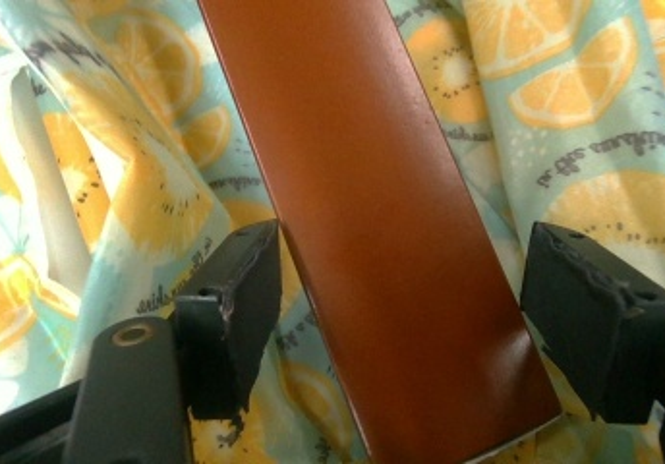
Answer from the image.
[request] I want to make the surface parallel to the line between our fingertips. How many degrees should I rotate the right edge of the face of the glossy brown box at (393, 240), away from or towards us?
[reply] Turn it 1° towards us.
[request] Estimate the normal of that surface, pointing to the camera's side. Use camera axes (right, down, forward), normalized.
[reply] x=-0.04, y=-0.16, z=-0.99
